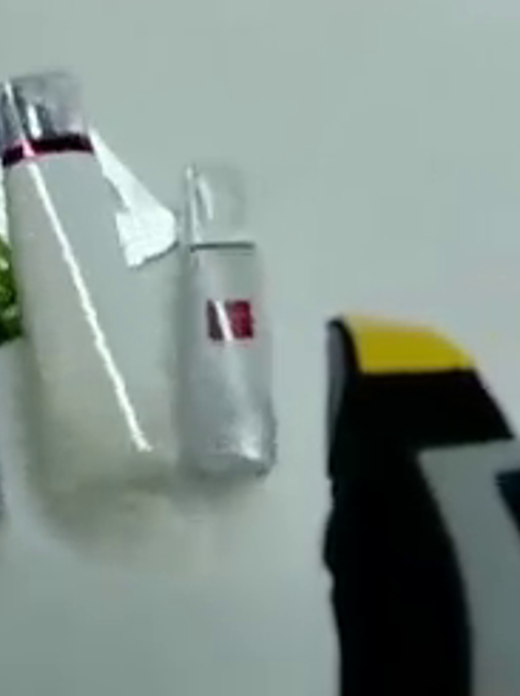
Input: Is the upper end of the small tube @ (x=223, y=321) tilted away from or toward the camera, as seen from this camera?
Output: Away
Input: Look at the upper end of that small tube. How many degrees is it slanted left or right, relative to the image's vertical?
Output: Left by 3 degrees
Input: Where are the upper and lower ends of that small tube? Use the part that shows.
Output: (x=212, y=163) and (x=227, y=477)
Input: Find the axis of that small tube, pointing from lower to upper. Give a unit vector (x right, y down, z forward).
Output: [-0.09, -0.91, 0.41]
